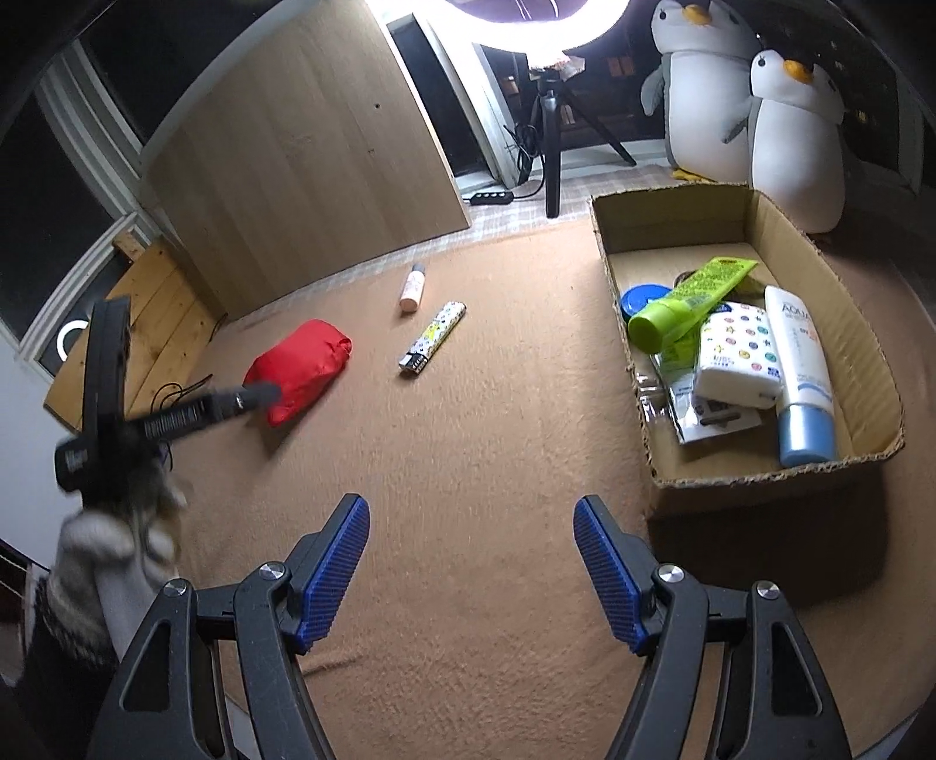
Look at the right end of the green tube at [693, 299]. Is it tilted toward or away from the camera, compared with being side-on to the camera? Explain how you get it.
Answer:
Ends: right [749, 252]; left [634, 346]
Axis, left to right (right, down, forward): [0.82, -0.52, 0.24]
Result: Away from the camera
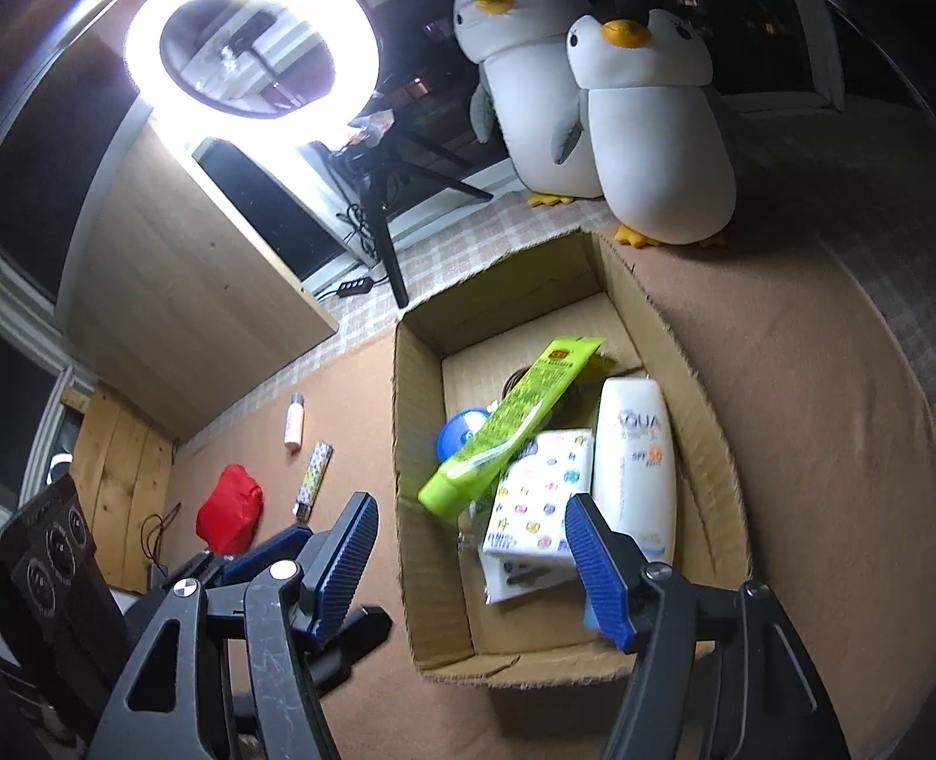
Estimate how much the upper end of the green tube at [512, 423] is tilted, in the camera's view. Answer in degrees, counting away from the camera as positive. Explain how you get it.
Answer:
Ends: upper [588, 327]; lower [433, 516]
Axis, lower to upper (right, down, forward): [0.64, -0.70, 0.31]
Result: 20
